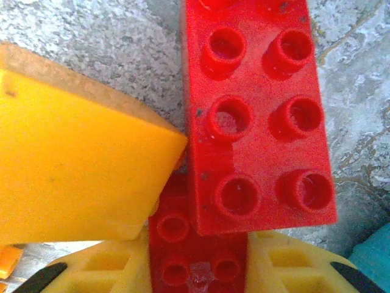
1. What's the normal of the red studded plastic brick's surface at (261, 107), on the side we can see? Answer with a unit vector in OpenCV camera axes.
(0.10, -0.05, -0.99)
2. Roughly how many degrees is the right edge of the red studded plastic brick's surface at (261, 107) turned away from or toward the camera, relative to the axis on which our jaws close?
away from the camera by 6°
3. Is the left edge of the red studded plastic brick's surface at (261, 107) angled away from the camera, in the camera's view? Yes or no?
no
